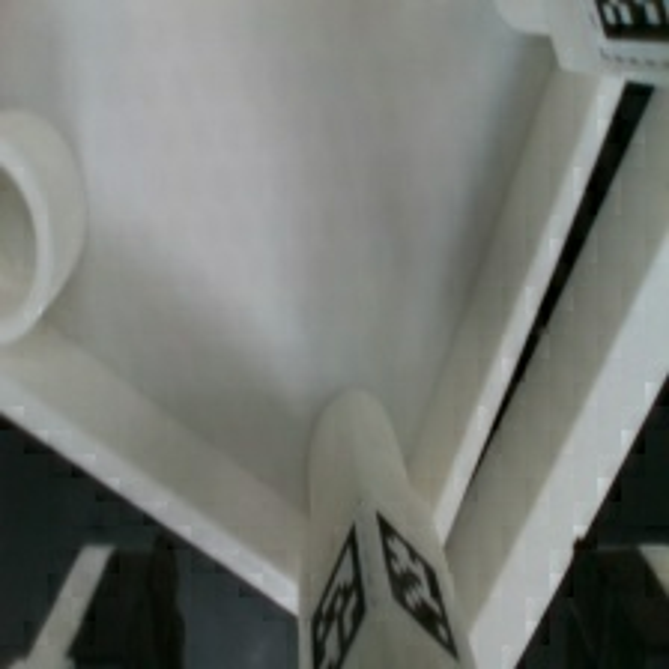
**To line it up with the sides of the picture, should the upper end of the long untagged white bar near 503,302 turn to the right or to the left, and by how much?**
Turn it 20° to the left.

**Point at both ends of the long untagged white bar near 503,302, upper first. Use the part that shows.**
593,59 and 424,516

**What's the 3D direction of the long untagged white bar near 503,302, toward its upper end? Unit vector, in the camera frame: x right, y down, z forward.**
[0.48, -0.85, -0.23]

